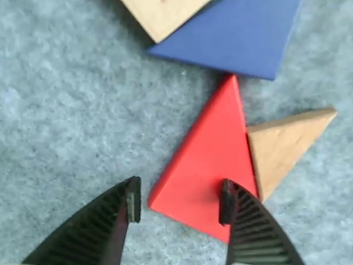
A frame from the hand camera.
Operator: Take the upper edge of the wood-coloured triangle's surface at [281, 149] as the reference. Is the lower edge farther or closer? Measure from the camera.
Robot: farther
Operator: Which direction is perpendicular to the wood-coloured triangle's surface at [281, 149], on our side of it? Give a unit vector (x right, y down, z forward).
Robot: x=0.01, y=0.47, z=-0.88
